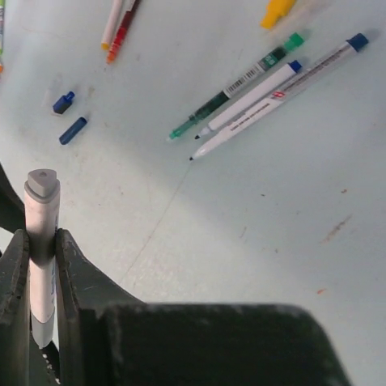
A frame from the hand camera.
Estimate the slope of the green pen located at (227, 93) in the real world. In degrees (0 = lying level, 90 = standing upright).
1 deg
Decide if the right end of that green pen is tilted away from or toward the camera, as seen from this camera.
toward
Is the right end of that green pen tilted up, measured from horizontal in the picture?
yes
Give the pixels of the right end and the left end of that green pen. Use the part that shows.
(301, 37) and (167, 139)
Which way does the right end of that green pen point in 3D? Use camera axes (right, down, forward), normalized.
(0.78, -0.50, -0.38)
